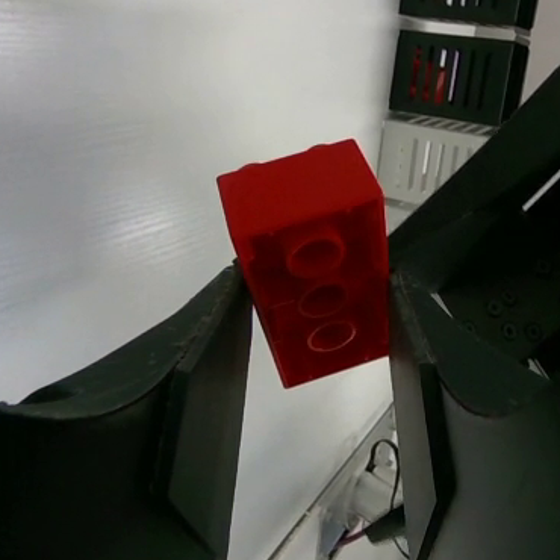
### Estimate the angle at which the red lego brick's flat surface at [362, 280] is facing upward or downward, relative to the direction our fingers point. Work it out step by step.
Normal (right, down, forward): x=0.22, y=0.70, z=-0.69
Fingers: x=0.06, y=-0.84, z=0.54
Result: 10° up

